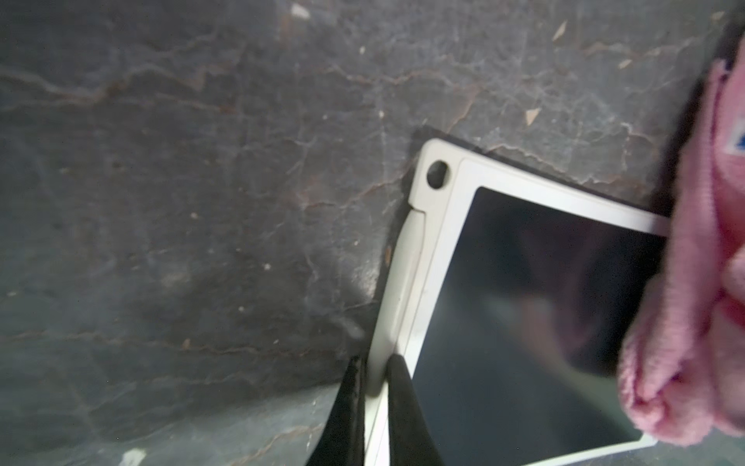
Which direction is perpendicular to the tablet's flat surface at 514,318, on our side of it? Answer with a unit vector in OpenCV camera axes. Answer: (0.25, 0.30, -0.92)
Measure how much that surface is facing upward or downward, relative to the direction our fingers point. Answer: 10° up
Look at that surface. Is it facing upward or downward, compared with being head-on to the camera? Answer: Down
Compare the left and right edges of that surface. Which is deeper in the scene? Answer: Right
